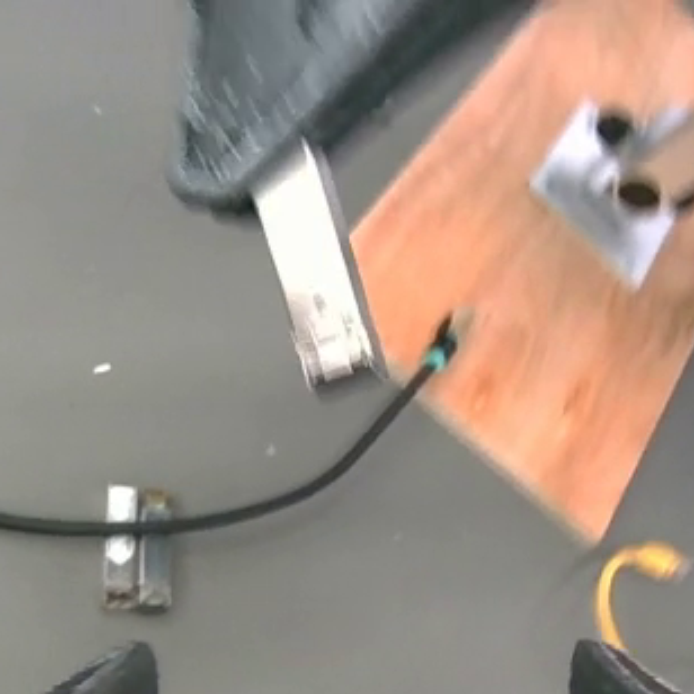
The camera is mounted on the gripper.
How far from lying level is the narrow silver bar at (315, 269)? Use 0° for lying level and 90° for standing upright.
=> 5 degrees
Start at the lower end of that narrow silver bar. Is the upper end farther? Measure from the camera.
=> yep
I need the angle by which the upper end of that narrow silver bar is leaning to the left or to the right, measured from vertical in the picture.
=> left by 16 degrees
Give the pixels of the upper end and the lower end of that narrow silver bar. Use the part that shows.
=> (280, 148) and (348, 380)
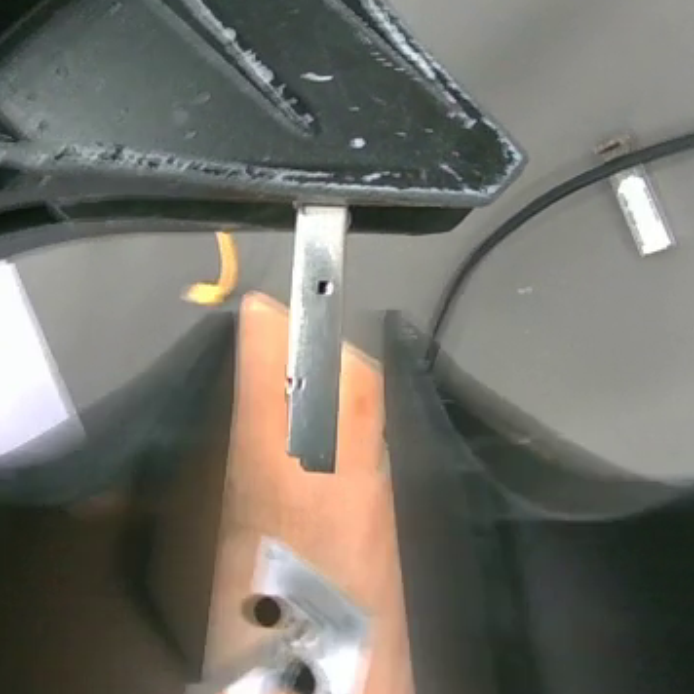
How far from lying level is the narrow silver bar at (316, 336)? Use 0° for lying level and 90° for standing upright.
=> 17 degrees
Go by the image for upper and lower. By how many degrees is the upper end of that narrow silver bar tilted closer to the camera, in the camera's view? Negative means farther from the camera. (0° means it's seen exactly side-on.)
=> -1
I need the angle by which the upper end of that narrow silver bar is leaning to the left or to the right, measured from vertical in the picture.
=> right by 3 degrees
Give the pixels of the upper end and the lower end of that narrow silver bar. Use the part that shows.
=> (322, 206) and (310, 470)
